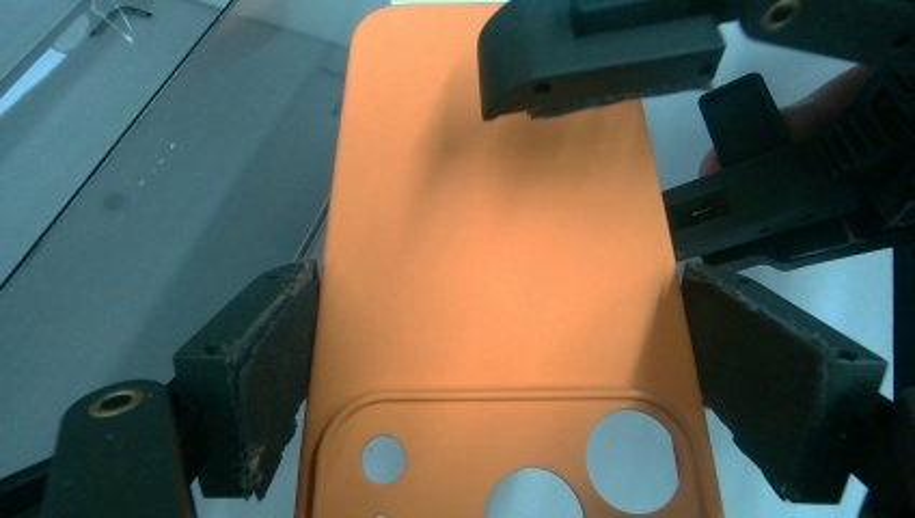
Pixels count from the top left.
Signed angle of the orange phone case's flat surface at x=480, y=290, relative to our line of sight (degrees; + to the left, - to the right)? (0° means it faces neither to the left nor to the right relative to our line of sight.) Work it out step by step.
Normal (right, down, forward): [0.00, -0.40, -0.92]
Result: -3

